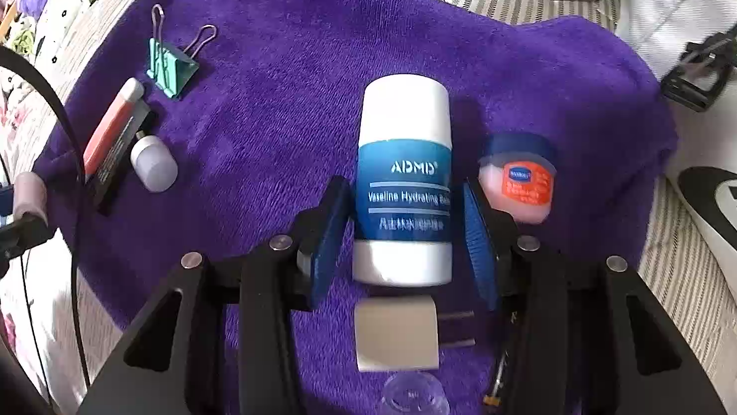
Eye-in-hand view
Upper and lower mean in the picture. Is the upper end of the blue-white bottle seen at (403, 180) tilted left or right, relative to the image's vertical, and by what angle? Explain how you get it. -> Ends: upper (405, 74); lower (402, 286)
Result: Right by 1 degree
